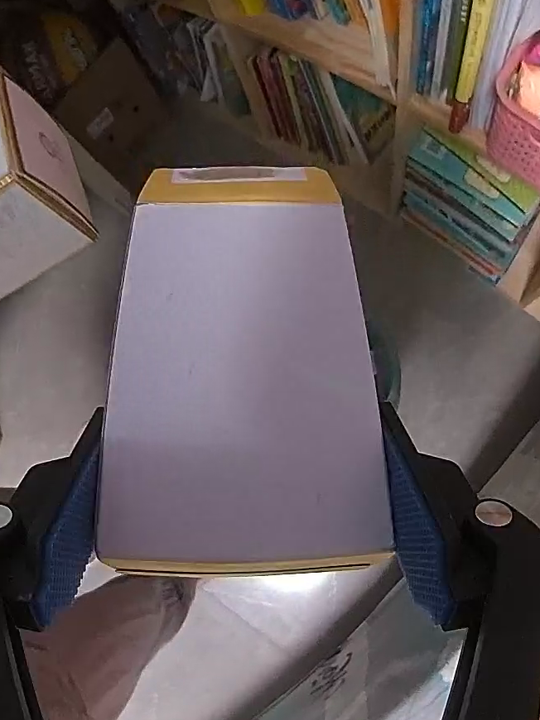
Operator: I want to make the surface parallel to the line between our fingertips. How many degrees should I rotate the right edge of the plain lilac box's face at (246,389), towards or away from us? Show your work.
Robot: Normal (right, down, forward): (0.05, -0.47, -0.88)
Line between the fingertips: (1.00, 0.00, 0.06)
Result: 0°
